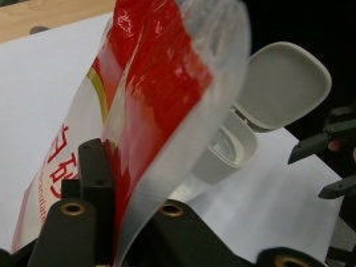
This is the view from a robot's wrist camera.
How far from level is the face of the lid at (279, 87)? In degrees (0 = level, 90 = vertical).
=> 88°
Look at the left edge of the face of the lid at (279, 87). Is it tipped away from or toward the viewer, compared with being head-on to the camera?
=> away
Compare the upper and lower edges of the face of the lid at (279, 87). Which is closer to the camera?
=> upper
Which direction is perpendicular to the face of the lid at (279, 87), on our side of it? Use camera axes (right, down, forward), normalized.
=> (-0.55, 0.33, -0.77)
